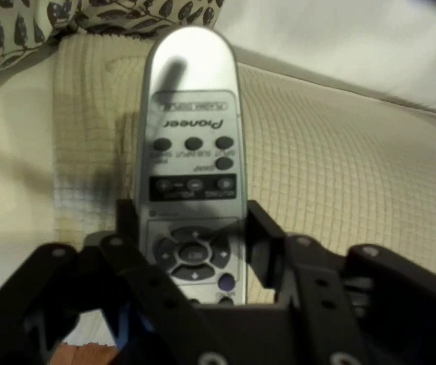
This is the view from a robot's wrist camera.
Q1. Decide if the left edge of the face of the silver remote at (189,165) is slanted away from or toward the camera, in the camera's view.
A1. toward

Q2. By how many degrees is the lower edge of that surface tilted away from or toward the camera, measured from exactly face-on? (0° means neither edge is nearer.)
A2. 3 degrees away

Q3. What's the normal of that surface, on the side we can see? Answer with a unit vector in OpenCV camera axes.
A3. (0.30, 0.09, -0.95)

